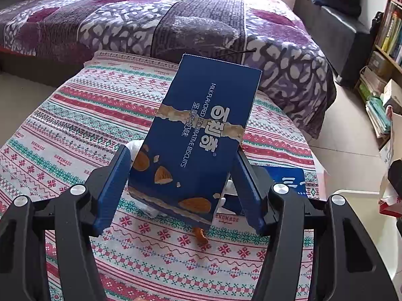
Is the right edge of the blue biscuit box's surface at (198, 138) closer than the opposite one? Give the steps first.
Normal (right, down, forward): x=-0.14, y=-0.14, z=-0.98
Result: Yep.

